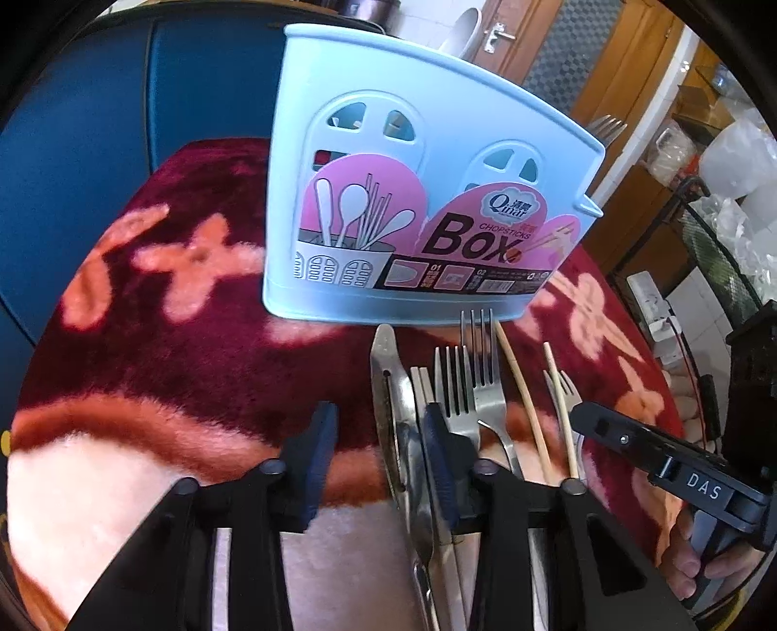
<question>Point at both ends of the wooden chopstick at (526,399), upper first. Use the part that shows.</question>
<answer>(495,319) and (551,481)</answer>
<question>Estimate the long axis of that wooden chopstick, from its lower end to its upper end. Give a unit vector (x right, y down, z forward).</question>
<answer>(-0.19, -0.81, 0.56)</answer>
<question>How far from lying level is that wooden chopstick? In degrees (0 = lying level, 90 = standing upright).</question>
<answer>4 deg</answer>
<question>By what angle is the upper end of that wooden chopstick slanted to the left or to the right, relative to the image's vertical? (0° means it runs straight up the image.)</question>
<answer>left by 19 deg</answer>
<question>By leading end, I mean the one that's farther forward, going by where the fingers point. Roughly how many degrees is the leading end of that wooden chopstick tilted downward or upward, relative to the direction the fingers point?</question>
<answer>up by 43 deg</answer>
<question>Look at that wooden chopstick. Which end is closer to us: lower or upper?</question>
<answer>lower</answer>
